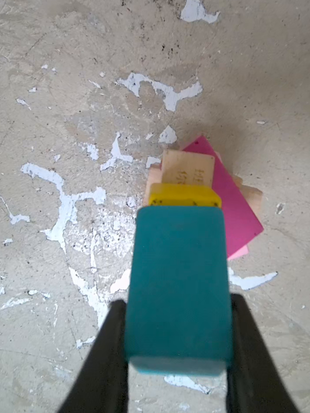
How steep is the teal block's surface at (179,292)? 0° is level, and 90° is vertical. 40 degrees.
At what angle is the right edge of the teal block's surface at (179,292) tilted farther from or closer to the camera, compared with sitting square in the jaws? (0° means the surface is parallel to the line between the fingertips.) Closer to the camera by 1 degree.
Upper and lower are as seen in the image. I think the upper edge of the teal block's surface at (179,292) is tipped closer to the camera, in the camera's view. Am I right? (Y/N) N
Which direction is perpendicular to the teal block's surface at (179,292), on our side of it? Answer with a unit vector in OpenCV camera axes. [-0.05, -0.45, -0.89]
